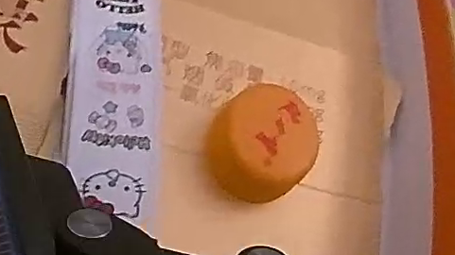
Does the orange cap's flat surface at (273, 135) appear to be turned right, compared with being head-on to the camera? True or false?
true

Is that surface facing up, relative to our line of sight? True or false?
true

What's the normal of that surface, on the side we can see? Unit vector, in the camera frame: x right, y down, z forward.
(0.34, -0.32, -0.89)

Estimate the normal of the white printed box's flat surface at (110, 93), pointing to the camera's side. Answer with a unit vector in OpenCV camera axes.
(0.35, -0.39, -0.85)

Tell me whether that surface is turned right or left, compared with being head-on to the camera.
right

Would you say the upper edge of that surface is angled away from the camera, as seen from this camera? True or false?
true

